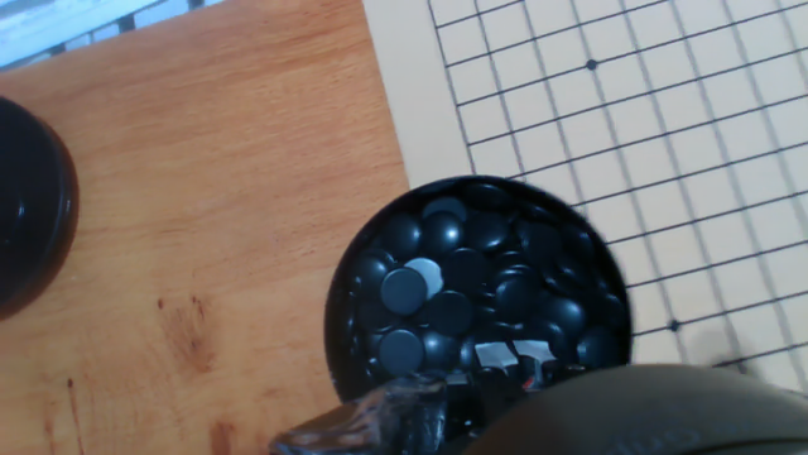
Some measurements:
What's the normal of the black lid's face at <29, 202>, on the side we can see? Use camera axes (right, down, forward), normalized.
x=-0.11, y=-0.14, z=-0.98
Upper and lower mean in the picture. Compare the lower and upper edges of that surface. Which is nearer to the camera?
lower
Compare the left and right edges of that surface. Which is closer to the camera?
right
